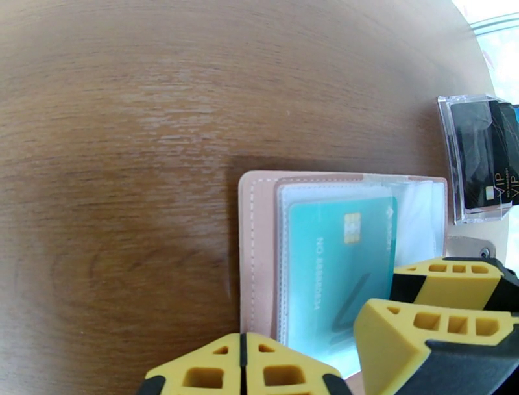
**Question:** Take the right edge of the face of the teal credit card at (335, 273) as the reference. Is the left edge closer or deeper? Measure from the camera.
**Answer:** Closer

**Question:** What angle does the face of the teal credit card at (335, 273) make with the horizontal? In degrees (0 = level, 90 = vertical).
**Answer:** 6°

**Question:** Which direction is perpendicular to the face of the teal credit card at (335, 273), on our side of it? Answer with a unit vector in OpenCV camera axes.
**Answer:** [0.37, 0.01, -0.93]

